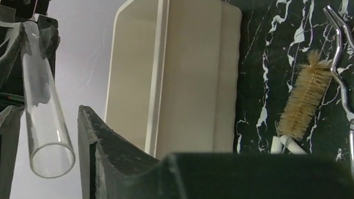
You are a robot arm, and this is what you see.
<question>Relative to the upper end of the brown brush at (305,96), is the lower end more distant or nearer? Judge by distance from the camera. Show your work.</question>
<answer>Ends: lower (286,138); upper (325,52)
Axis, upper to lower (right, down, forward): x=-0.29, y=0.92, z=0.25
Result: more distant</answer>
